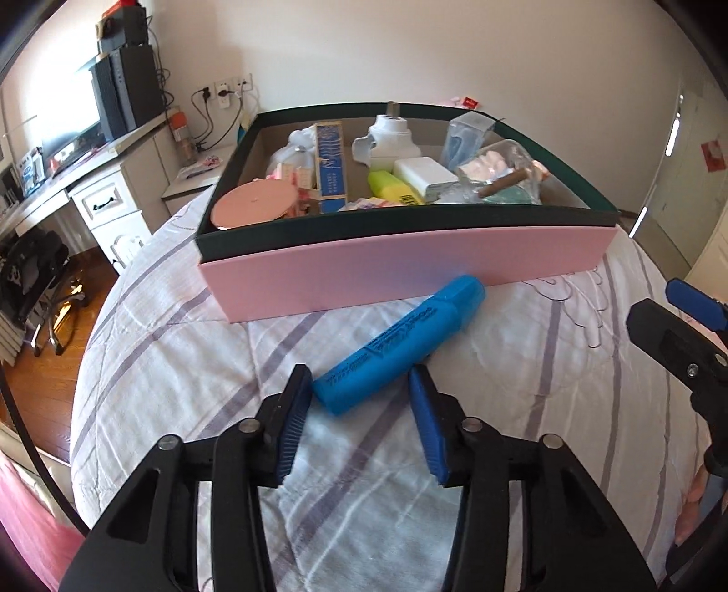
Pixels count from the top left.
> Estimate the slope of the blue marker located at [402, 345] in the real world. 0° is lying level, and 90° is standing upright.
5°
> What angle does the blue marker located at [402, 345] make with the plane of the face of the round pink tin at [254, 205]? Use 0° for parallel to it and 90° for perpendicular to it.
2°
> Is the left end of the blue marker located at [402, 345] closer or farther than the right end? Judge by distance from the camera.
closer
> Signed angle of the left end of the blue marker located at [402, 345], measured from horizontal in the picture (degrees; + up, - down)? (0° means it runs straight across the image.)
-37
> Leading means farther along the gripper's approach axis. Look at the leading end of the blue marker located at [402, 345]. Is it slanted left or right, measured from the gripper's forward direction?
right
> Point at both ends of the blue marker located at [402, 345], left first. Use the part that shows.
[321, 404] and [480, 282]
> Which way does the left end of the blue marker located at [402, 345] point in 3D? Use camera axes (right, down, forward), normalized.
x=-0.79, y=0.51, z=-0.34
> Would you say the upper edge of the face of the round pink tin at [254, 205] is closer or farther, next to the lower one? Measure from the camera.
farther
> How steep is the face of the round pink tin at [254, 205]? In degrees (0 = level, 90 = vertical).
5°
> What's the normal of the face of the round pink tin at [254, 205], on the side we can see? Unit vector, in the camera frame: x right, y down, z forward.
x=0.03, y=-0.57, z=-0.82
